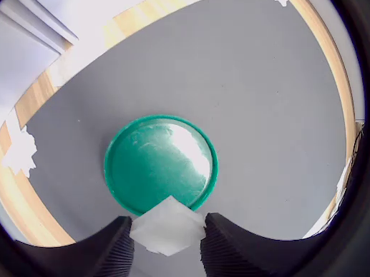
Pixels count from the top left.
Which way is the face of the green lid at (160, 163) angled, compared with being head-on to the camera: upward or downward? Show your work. Normal (right, down, forward): [0.09, 0.07, -0.99]
Result: Down.
